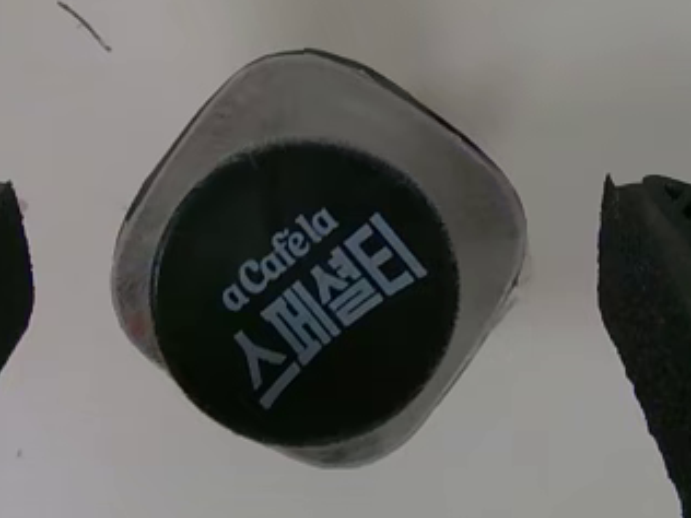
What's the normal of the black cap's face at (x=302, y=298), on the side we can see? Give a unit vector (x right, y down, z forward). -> [-0.02, 0.07, -1.00]
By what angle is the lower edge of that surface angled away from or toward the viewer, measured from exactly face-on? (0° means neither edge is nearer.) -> Away from the viewer by 7°.
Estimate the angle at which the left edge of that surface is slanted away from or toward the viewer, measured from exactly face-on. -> Away from the viewer by 4°.
